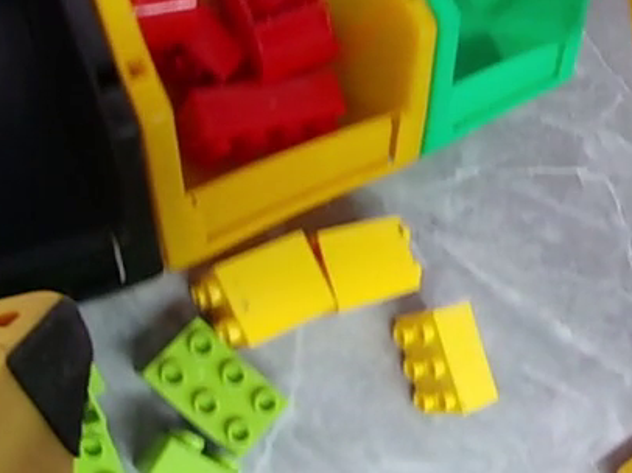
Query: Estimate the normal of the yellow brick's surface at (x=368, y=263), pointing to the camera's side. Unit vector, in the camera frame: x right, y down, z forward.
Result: (0.41, -0.17, -0.90)
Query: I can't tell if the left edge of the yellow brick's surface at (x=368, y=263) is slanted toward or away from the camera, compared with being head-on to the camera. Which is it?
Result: Toward.
